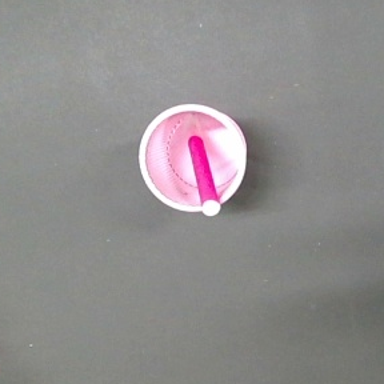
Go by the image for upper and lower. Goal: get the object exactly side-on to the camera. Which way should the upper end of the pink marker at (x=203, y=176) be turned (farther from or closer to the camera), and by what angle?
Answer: Turn it closer to the camera by 48°.
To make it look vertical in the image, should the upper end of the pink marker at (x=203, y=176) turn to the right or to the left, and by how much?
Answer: Turn it right by 14°.
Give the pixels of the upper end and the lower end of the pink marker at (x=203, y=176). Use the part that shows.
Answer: (x=193, y=136) and (x=213, y=215)
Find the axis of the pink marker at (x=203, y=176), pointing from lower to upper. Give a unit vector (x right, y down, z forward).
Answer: (-0.14, -0.67, 0.73)
